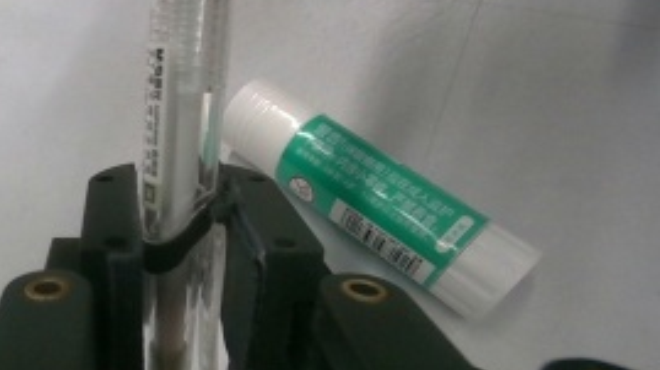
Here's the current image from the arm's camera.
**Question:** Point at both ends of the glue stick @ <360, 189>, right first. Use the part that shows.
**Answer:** <506, 293> and <232, 99>

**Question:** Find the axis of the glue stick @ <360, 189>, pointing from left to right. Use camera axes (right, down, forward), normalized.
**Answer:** x=0.76, y=0.59, z=-0.27

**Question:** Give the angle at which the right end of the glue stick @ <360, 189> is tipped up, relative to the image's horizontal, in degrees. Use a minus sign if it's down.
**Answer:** -35

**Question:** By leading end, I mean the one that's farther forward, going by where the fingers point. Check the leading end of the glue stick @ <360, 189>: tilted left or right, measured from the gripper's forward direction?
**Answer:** left

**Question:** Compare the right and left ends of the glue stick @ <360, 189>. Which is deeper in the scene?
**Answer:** the left end

